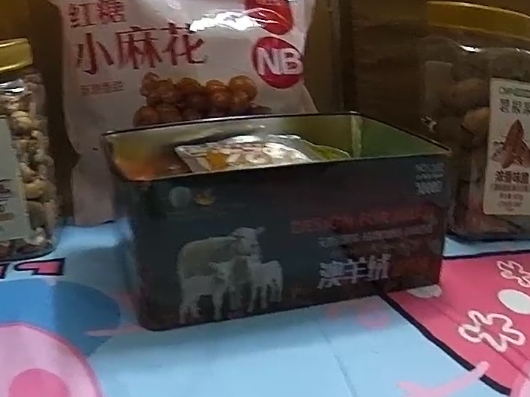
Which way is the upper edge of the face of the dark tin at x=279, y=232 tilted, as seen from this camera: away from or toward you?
toward

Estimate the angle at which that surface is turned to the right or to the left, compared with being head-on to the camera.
25 deg right

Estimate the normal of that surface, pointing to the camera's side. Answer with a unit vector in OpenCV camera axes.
[0.38, 0.30, -0.88]

